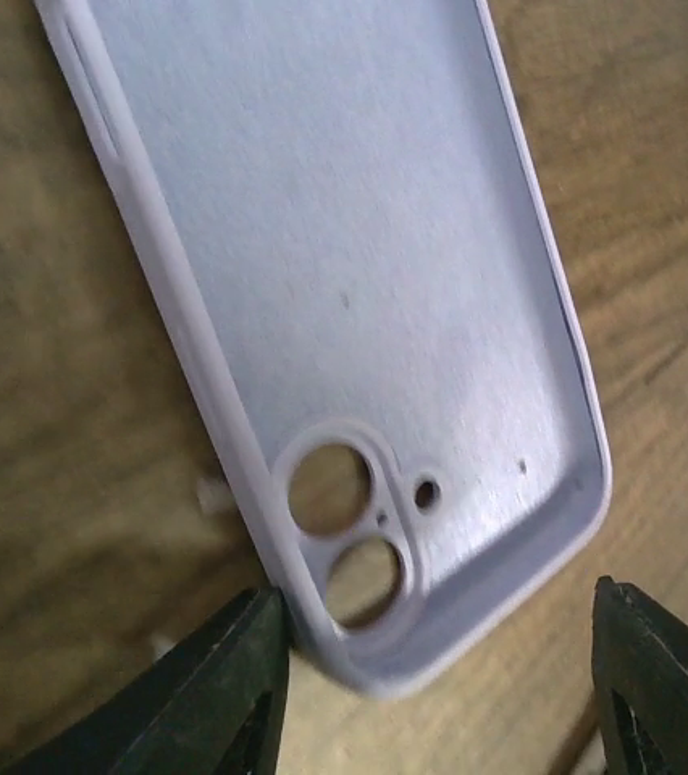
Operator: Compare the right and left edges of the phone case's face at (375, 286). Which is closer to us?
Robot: Left.
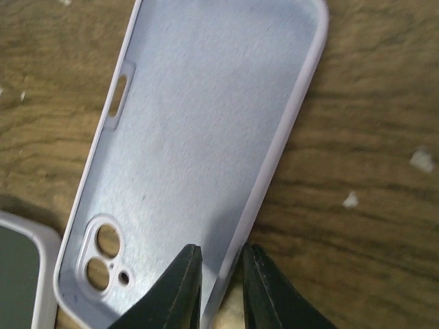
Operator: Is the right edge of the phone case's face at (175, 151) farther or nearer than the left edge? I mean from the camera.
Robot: Nearer.
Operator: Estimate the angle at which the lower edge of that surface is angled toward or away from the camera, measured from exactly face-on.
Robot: Toward by 4°.
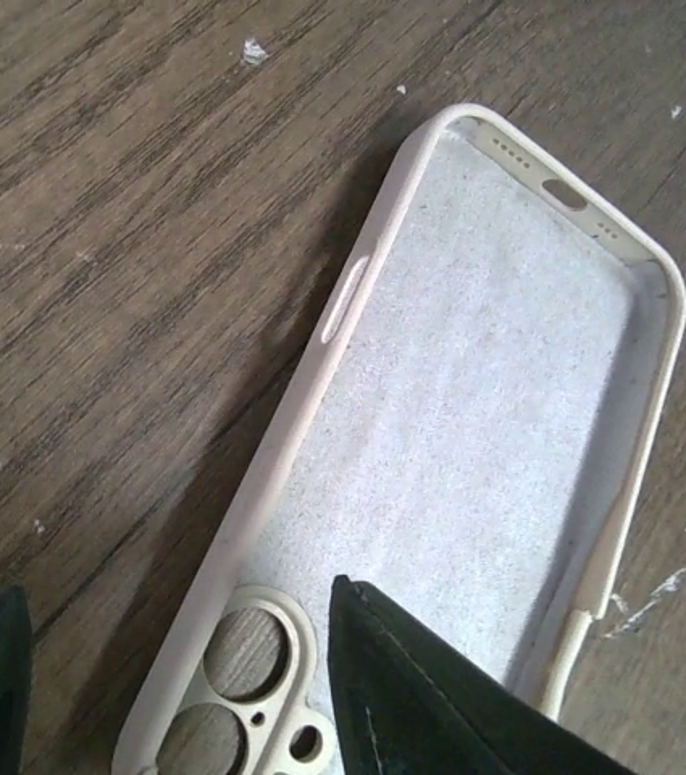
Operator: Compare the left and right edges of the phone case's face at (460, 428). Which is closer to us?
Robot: Left.
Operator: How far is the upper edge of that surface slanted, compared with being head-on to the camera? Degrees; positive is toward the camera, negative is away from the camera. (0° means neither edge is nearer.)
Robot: -4
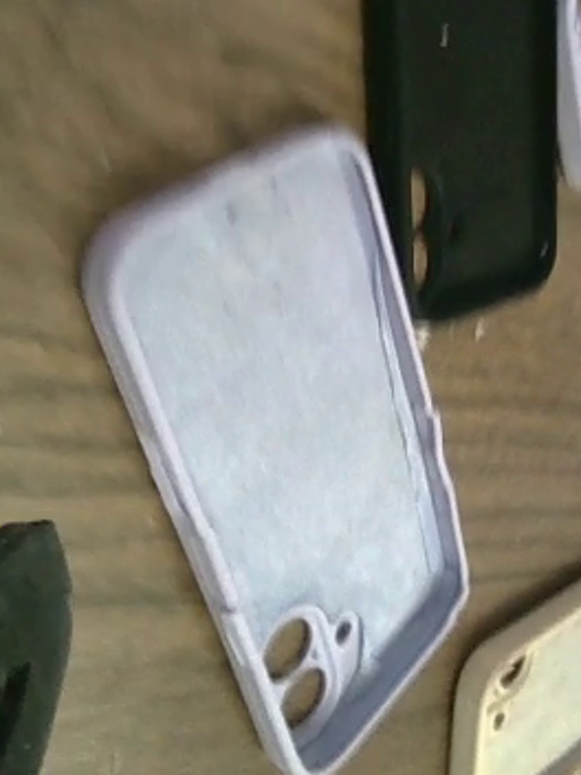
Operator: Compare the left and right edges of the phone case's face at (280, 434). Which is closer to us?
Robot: Left.
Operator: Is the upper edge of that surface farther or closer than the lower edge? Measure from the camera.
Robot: Closer.
